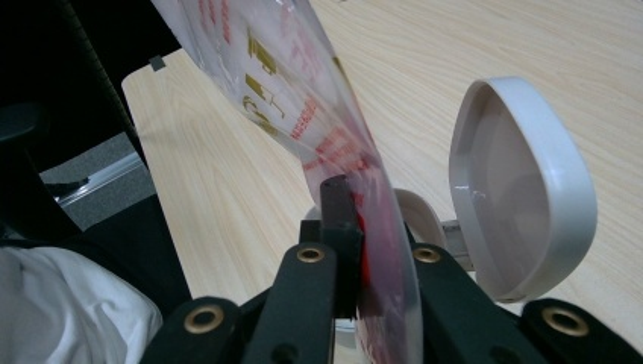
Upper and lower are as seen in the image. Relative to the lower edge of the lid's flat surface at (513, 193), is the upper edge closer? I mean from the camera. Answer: yes
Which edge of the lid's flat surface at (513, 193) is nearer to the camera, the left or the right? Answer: right
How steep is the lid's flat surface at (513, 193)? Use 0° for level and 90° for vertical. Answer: 87 deg
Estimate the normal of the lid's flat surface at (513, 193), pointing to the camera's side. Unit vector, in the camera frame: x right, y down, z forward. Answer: (-0.99, 0.10, 0.11)
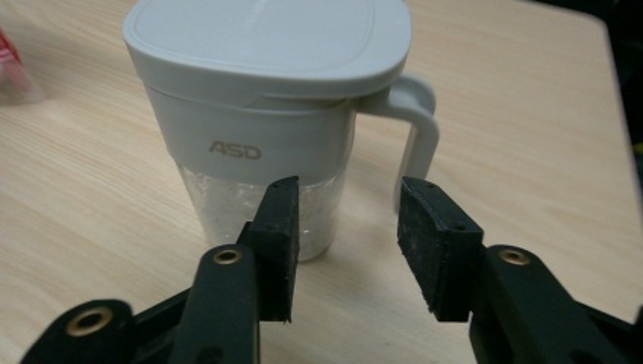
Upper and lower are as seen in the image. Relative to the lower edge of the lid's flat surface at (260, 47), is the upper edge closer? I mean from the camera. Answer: no
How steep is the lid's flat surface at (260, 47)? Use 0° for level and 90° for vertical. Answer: 2 deg
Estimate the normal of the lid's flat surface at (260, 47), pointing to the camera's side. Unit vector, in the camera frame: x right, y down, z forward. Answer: (0.08, -0.60, -0.80)
